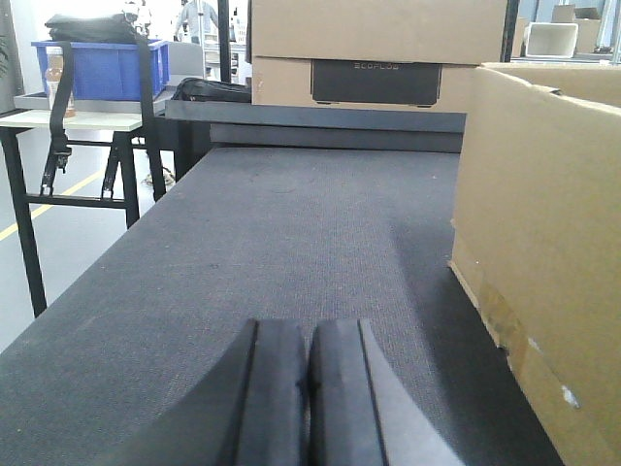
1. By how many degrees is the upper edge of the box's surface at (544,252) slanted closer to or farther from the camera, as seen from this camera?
4 degrees closer to the camera
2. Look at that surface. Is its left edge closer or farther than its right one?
farther
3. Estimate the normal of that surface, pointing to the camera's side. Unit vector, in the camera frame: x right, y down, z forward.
x=-1.00, y=0.01, z=0.02
